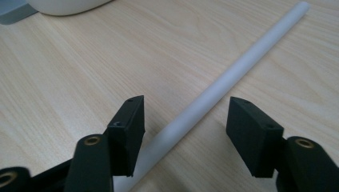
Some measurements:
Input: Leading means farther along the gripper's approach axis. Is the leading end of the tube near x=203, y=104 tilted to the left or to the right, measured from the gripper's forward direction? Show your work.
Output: Ends: right x=306, y=3; left x=114, y=190
Axis, left to right (right, down, forward): [0.71, -0.62, 0.33]
Fingers: [-0.01, -0.31, 0.95]
Result: To the right
